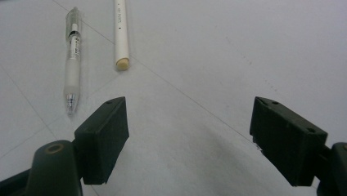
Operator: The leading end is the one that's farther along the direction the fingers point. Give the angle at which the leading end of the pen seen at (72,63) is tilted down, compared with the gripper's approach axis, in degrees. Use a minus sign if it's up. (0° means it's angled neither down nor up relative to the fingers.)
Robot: -38
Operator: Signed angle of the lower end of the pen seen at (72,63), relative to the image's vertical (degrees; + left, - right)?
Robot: 2
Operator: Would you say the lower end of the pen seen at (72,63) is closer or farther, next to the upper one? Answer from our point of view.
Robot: Closer.
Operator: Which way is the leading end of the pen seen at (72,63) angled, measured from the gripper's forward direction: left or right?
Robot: Left.
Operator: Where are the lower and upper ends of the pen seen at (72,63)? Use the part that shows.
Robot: (71,114) and (74,7)
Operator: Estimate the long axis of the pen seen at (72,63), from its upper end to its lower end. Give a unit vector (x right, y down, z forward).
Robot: [0.28, 0.80, -0.53]
